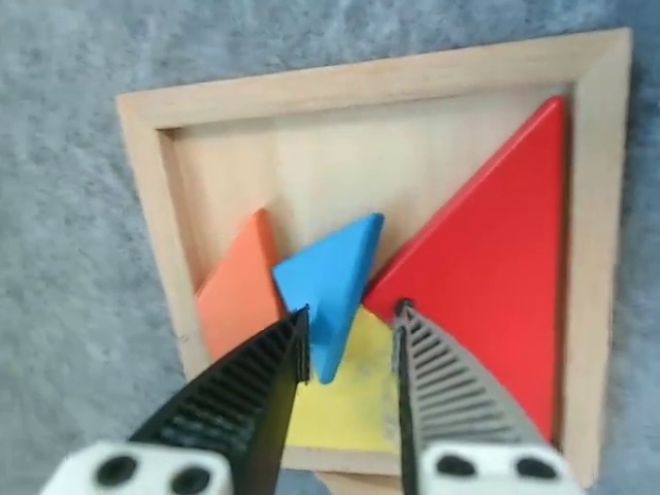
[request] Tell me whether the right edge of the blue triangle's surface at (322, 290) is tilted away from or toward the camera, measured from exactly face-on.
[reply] Toward the camera
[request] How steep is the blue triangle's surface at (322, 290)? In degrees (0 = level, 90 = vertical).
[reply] 25°
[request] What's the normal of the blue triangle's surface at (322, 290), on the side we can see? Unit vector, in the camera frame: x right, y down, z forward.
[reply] x=-0.49, y=0.01, z=-0.87
